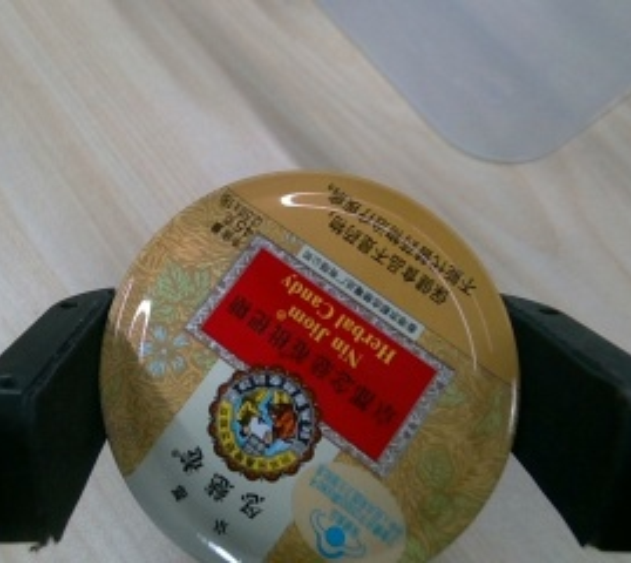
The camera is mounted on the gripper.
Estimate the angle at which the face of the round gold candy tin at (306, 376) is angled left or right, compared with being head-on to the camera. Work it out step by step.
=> Normal (right, down, forward): x=0.08, y=-0.19, z=-0.98
Result: right by 4°
